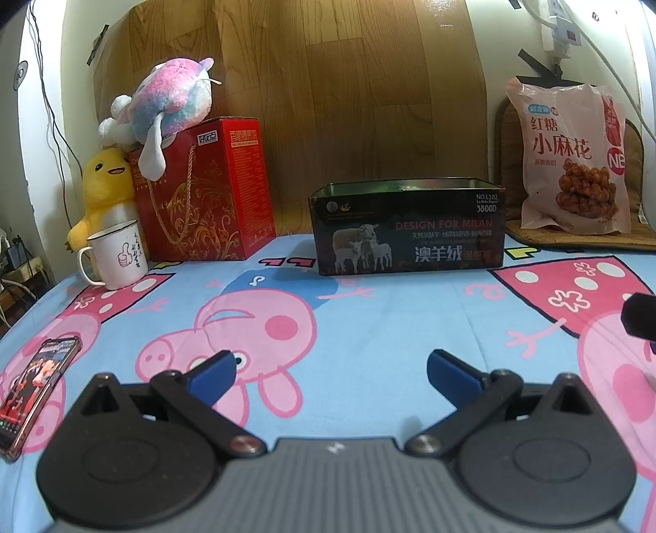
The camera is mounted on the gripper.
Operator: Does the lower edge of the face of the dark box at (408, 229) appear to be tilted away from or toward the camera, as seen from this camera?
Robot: Away
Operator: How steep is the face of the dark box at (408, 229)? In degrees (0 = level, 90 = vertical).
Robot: 86 degrees
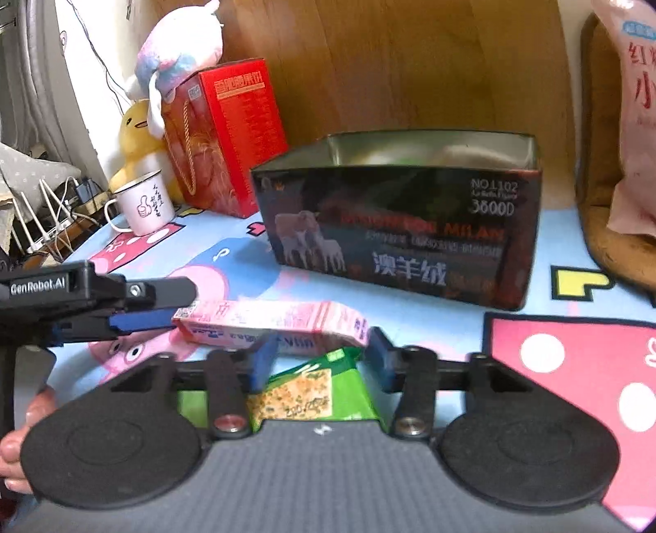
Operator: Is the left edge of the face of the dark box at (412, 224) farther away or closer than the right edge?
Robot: Farther away
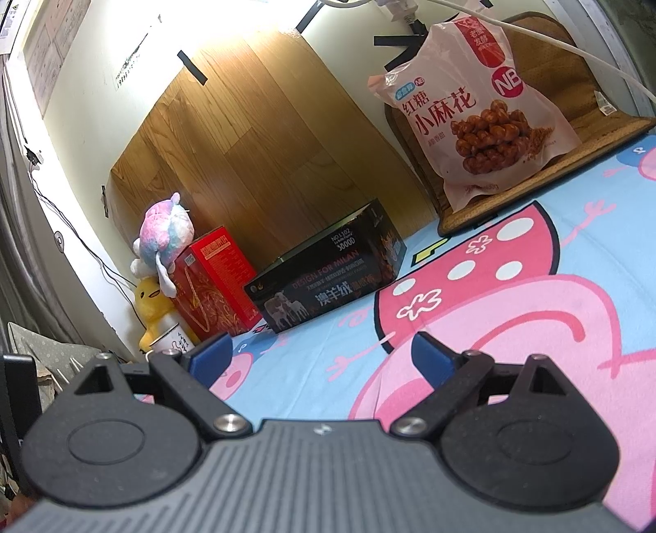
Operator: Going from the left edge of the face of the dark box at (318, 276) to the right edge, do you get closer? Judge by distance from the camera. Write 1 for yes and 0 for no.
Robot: 1
